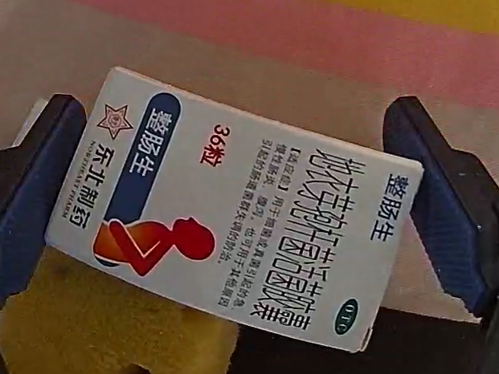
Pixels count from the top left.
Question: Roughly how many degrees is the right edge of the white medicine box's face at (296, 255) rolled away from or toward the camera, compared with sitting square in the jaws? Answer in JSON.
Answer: {"direction": "toward", "degrees": 2}

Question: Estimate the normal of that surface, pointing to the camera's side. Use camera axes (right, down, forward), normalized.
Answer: x=0.00, y=-0.20, z=-0.98

